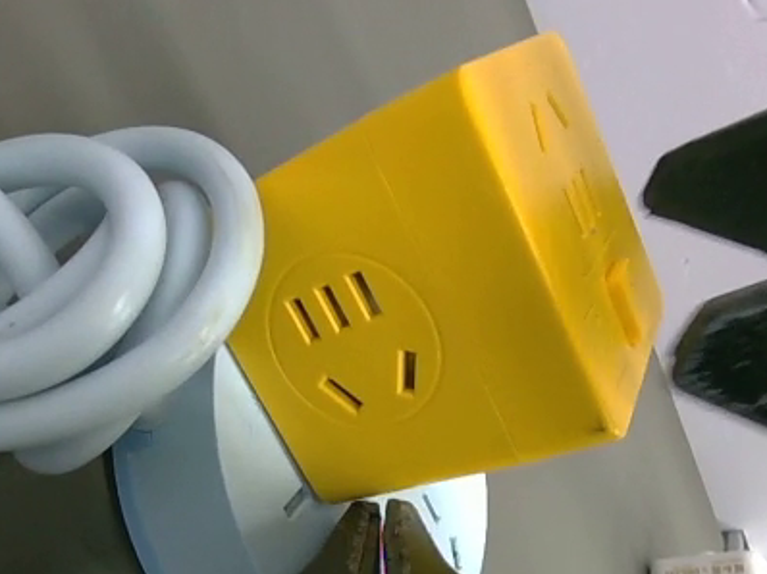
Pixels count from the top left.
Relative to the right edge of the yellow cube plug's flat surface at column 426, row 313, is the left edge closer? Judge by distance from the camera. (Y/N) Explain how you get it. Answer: Normal (right, down, forward): [-0.40, 0.34, -0.85]
Result: N
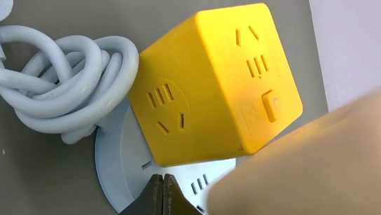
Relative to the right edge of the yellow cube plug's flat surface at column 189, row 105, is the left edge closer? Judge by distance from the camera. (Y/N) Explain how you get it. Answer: Normal (right, down, forward): [-0.55, 0.33, -0.77]
Result: N
